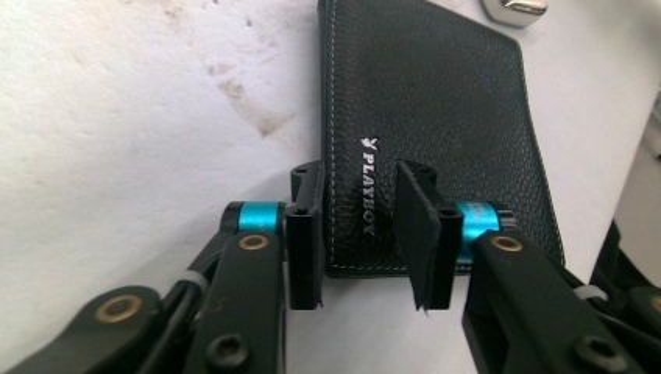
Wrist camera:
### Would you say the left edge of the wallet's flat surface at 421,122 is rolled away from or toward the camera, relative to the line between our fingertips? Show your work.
Normal (right, down, forward): x=0.36, y=-0.33, z=-0.87
Line between the fingertips: x=1.00, y=0.00, z=0.00
Result: toward

